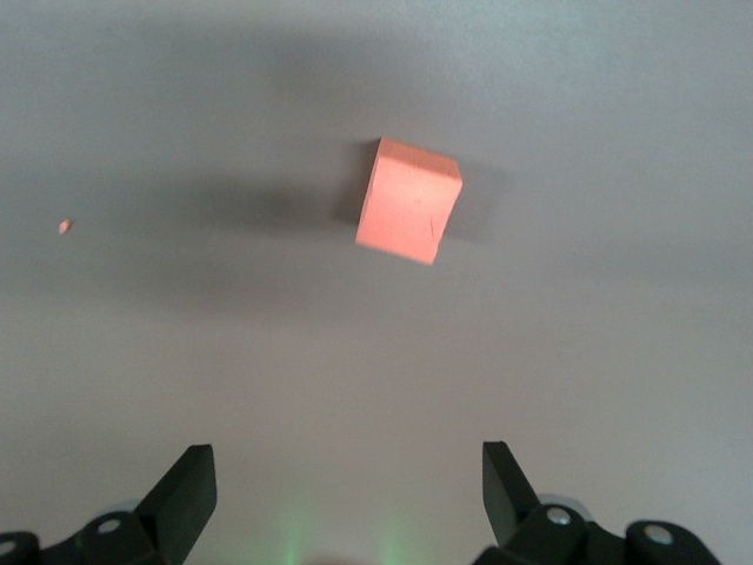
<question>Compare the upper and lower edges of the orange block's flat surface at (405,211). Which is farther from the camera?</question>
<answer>the lower edge</answer>
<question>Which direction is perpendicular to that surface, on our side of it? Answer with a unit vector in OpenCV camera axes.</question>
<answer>x=-0.10, y=0.49, z=-0.87</answer>
